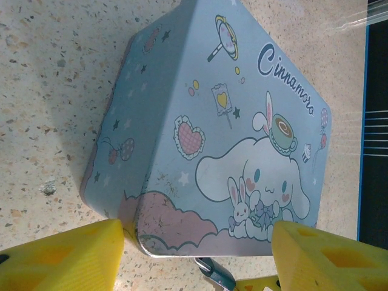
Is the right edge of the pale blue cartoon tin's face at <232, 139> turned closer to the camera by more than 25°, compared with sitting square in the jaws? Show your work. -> Normal (right, down, forward): x=0.65, y=0.01, z=-0.76
Line between the fingertips: x=1.00, y=0.00, z=-0.02
Result: No
